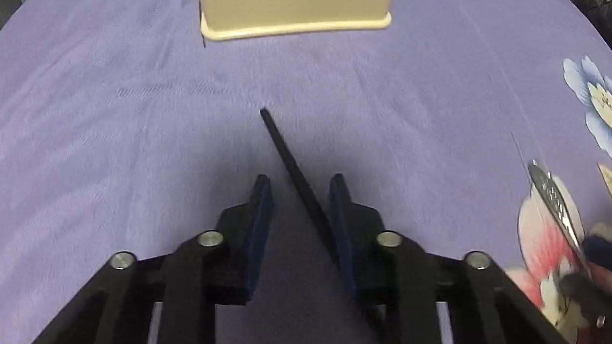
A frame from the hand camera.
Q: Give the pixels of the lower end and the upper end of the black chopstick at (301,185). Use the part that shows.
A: (340,260) and (262,108)
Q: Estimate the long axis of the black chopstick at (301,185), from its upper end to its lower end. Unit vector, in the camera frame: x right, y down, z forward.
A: x=0.44, y=0.84, z=-0.32
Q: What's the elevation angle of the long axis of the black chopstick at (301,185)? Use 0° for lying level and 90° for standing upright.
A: 0°
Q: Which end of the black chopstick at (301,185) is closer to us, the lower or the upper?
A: Lower
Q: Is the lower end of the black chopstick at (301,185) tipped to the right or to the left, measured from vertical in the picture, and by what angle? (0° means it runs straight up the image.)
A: 27° right
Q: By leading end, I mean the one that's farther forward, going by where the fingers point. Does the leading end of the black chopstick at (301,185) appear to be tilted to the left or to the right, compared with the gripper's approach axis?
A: Left
